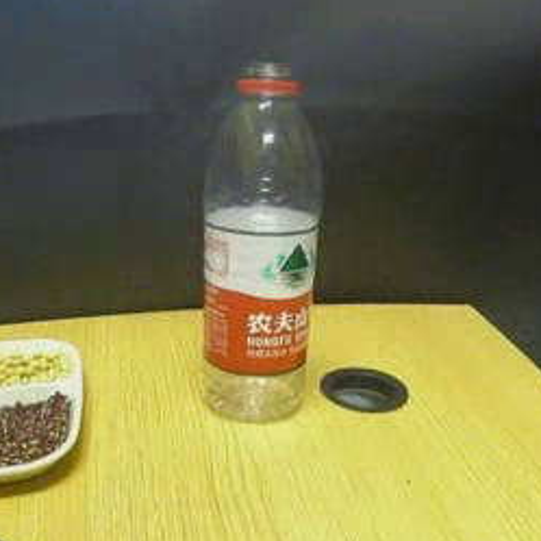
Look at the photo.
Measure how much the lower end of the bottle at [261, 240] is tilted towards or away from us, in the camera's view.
7 degrees away from us.
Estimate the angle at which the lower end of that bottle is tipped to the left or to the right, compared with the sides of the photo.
2 degrees to the left.
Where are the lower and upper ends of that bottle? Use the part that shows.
[251, 419] and [266, 63]
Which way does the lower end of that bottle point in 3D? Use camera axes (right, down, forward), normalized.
x=-0.05, y=0.99, z=0.15
